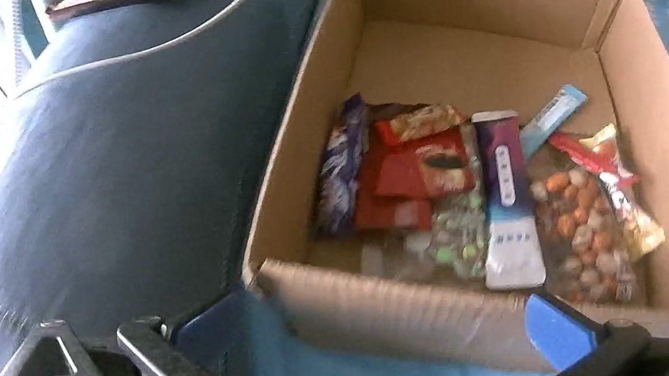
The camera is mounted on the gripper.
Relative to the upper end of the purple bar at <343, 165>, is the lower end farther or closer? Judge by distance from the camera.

closer

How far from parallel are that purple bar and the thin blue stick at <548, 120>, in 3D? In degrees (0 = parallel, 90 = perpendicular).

39°

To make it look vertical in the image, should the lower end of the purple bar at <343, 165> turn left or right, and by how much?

turn it 11° right

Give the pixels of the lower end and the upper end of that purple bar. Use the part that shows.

<329, 235> and <358, 94>

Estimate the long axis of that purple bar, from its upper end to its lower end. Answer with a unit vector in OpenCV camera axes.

[-0.18, 0.88, -0.44]

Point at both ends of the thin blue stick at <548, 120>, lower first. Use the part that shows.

<517, 152> and <579, 88>

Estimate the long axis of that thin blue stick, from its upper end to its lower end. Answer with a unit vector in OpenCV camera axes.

[-0.75, 0.61, -0.25]

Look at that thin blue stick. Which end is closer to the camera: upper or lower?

the lower end

